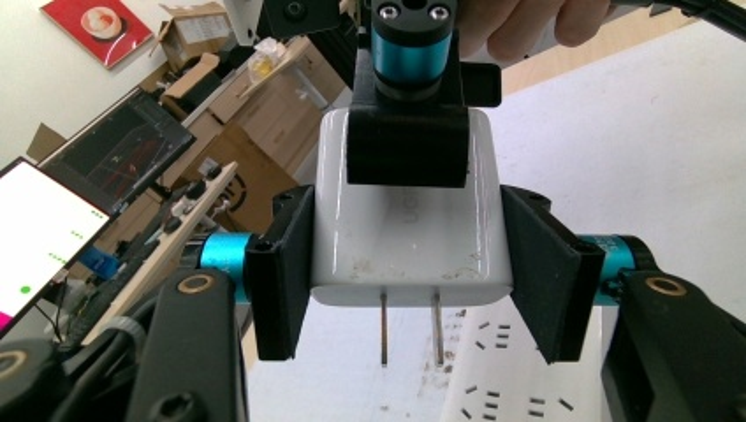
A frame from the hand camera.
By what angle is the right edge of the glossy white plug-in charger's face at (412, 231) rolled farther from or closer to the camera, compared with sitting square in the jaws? Farther from the camera by 4°.
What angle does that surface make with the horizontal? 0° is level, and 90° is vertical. 48°.
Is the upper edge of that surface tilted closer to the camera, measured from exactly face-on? Nope.
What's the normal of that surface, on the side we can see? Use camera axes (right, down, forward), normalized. (0.06, -0.44, -0.90)
